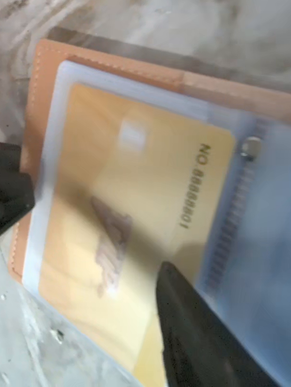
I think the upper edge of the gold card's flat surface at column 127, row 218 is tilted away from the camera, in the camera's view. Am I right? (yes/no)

no

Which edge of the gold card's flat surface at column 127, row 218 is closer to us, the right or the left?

the right edge

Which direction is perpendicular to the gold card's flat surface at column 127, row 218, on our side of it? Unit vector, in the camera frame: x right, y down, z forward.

x=-0.38, y=0.29, z=-0.88

